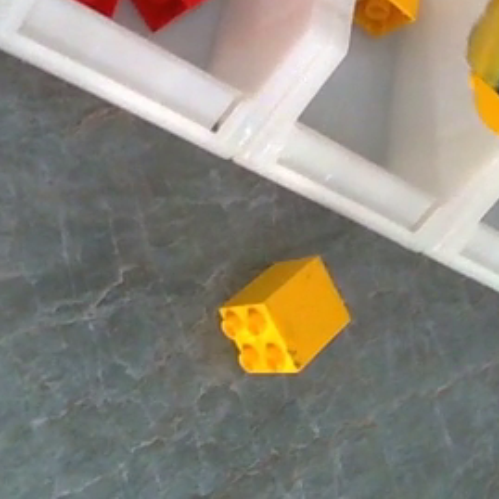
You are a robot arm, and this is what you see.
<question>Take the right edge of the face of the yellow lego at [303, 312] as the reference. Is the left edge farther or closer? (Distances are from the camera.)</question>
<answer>closer</answer>
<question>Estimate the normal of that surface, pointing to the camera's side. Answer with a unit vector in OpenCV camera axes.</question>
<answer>[0.61, -0.13, -0.79]</answer>
